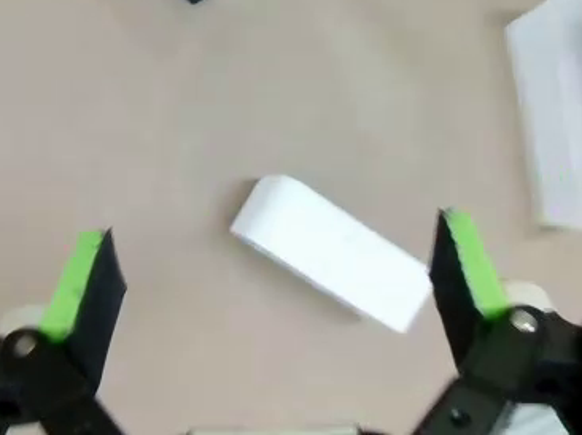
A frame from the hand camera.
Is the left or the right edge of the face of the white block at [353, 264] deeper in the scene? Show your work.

Normal (right, down, forward): x=0.32, y=0.06, z=-0.95
Result: right

